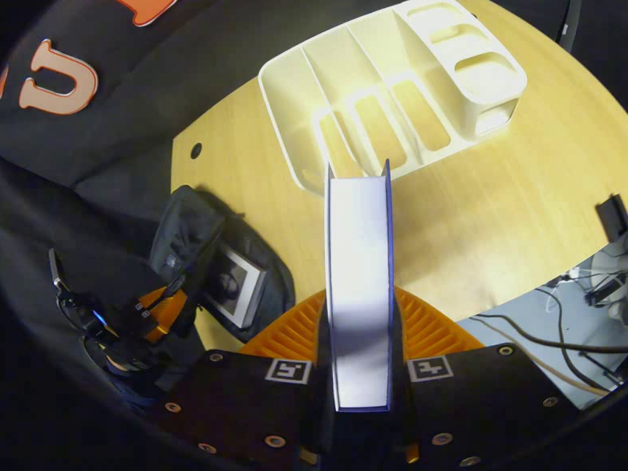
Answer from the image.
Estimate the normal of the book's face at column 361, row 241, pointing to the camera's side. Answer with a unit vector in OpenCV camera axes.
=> x=-0.18, y=0.03, z=-0.98
